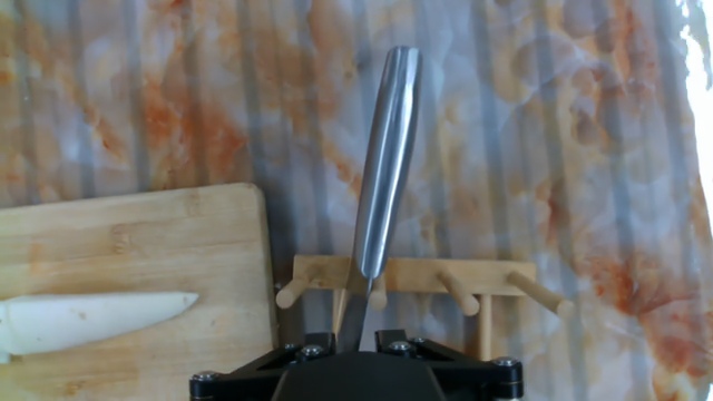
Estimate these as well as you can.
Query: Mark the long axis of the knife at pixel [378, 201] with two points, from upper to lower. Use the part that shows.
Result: [409, 47] and [348, 353]
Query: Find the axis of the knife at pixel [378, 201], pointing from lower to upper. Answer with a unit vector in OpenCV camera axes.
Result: [0.19, -0.98, 0.01]
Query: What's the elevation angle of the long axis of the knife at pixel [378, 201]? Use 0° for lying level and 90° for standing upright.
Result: 1°
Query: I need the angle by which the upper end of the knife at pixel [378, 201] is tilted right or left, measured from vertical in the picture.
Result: 11° right
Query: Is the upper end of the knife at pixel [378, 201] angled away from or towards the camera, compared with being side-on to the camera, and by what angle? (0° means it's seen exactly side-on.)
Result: 1° away
